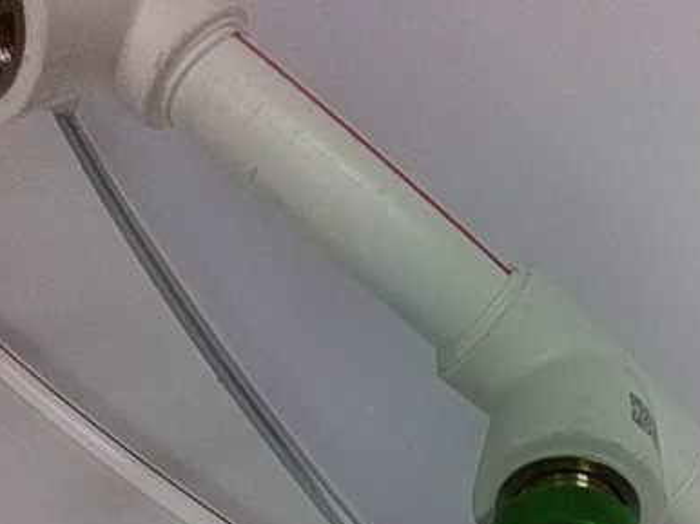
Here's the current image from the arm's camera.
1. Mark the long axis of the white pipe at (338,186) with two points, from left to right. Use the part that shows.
(198,54) and (476,321)
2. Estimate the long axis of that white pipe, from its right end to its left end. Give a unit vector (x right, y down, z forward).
x=-0.73, y=-0.69, z=0.01
